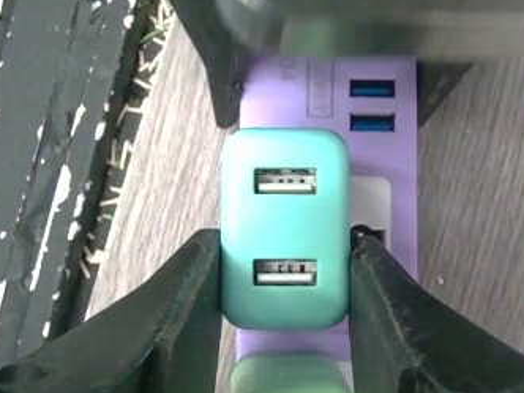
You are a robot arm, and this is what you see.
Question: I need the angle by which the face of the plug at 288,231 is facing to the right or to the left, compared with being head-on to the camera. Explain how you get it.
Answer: Normal (right, down, forward): x=-0.06, y=-0.08, z=-1.00
Result: 1° left

